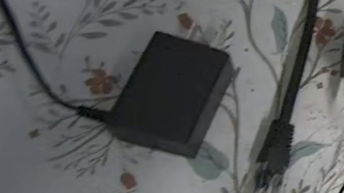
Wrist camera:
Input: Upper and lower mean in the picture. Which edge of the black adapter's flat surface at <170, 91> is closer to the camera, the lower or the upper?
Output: the lower edge
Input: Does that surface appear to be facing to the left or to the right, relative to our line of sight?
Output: to the left
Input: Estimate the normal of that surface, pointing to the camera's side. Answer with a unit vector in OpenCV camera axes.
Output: x=-0.19, y=-0.37, z=-0.91
